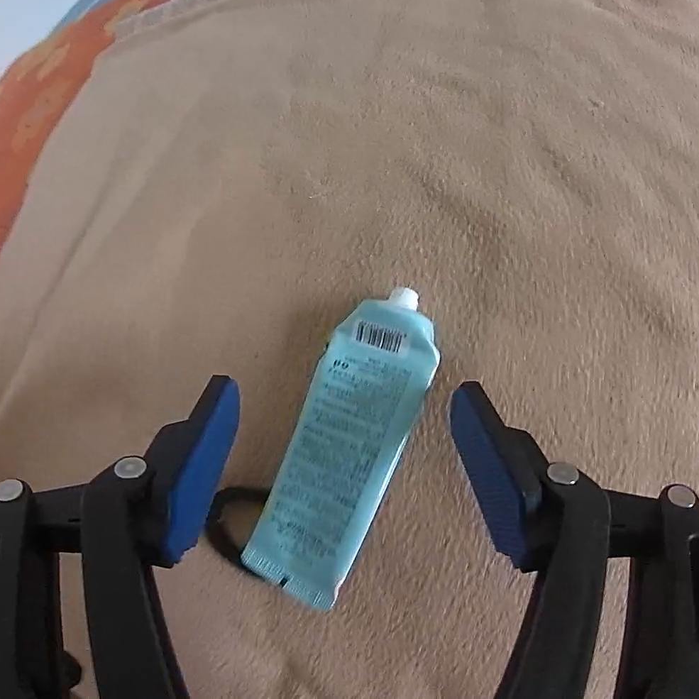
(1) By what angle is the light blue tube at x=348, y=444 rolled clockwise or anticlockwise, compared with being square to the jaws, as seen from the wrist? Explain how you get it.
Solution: Ends: upper x=405, y=288; lower x=285, y=596
Axis, lower to upper (right, down, forward): [0.35, -0.93, 0.11]
Fingers: [-0.03, -0.43, 0.90]
Result: Clockwise by 24 deg
